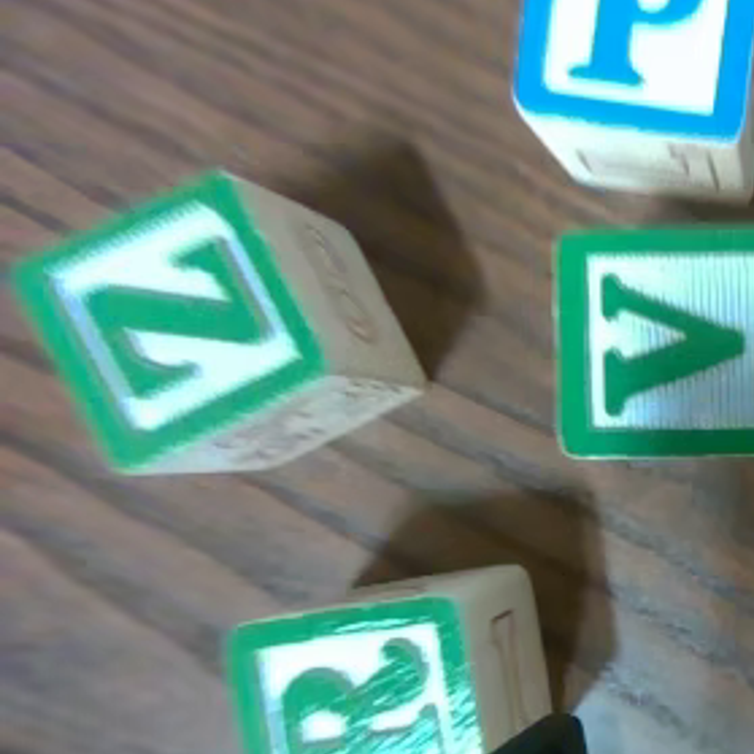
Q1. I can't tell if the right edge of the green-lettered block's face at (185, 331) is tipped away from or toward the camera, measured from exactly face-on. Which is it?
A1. Toward the camera.

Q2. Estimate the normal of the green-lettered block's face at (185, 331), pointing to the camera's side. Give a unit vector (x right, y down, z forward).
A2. [-0.42, -0.06, -0.91]

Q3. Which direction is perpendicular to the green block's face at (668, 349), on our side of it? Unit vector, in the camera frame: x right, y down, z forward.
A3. [-0.43, -0.06, -0.90]

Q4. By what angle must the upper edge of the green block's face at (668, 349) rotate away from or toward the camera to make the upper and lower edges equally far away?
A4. Turn it toward the camera by 6 deg.

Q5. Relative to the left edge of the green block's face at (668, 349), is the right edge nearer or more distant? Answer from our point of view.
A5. Nearer.

